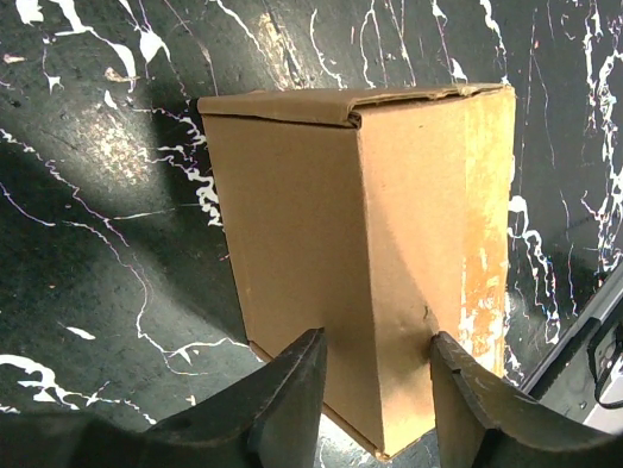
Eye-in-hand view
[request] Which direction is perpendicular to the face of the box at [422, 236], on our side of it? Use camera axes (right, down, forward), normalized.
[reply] [0.53, 0.21, -0.82]
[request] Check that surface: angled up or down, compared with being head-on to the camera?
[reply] down
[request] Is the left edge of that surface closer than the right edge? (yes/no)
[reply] yes
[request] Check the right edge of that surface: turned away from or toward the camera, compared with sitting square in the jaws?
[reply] away
